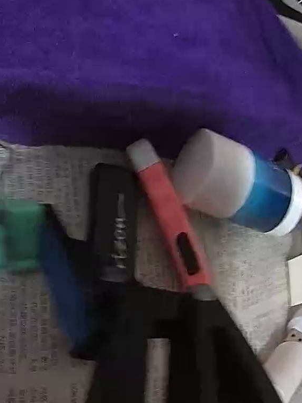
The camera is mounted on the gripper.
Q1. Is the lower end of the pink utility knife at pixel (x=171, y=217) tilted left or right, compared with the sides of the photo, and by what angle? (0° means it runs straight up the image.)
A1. 22° right

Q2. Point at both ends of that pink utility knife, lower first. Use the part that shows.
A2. (x=198, y=295) and (x=137, y=142)

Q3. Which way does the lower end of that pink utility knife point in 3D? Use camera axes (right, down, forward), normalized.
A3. (0.43, 0.90, -0.08)

